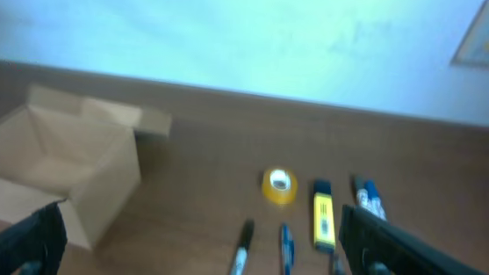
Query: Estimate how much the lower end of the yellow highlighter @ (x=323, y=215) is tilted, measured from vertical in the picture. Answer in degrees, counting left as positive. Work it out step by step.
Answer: Ends: lower (x=325, y=252); upper (x=321, y=180)
Result: -3
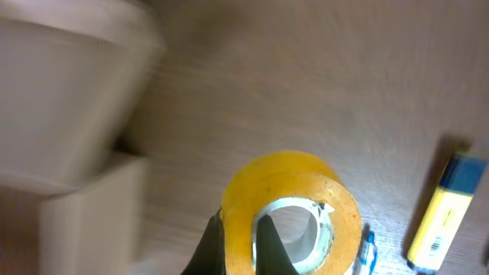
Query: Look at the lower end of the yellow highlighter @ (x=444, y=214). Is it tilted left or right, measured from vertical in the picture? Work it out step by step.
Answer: Ends: lower (x=418, y=272); upper (x=470, y=155)
Result: left
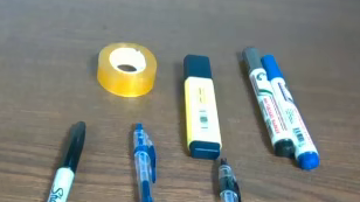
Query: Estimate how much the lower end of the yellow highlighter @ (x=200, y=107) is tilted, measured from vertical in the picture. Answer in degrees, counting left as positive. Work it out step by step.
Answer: Ends: lower (x=205, y=160); upper (x=194, y=54)
Result: -6
